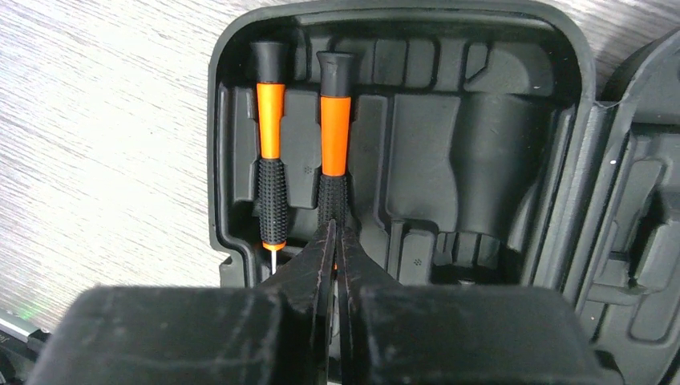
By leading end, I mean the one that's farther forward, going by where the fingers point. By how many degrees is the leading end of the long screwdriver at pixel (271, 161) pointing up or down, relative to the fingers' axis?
60 degrees up
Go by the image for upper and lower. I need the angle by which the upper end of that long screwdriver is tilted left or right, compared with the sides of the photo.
2 degrees left
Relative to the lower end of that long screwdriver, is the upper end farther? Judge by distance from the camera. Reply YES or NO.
NO
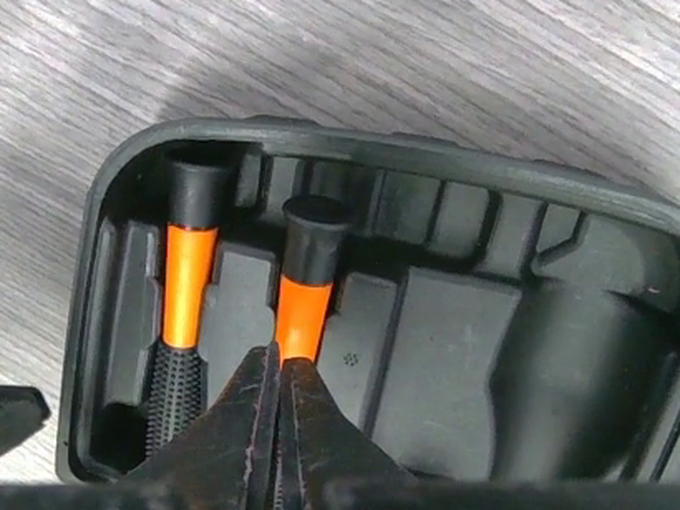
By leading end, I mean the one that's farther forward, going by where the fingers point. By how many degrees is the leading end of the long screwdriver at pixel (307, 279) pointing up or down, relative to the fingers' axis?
67 degrees up
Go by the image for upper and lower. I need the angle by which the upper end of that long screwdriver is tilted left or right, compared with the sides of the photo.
10 degrees right
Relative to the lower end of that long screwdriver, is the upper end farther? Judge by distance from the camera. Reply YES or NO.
NO
